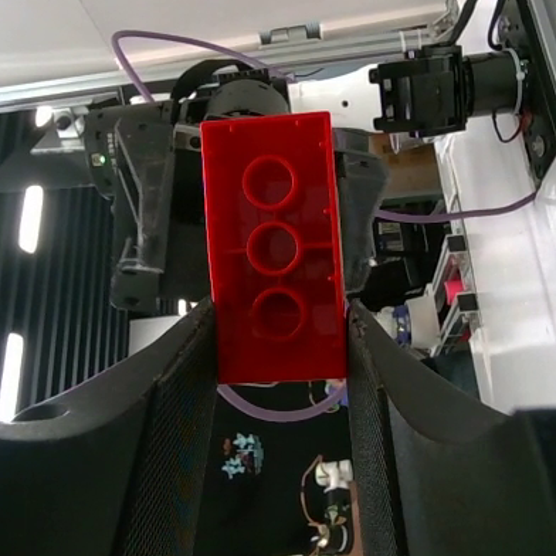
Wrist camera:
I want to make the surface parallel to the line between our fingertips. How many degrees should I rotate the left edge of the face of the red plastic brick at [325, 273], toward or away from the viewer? turn it toward the viewer by 4°
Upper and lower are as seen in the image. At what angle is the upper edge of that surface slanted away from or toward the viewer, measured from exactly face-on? toward by 4°
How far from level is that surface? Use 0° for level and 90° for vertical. 90°
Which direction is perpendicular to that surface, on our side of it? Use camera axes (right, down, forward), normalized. [-0.12, 0.08, -0.99]
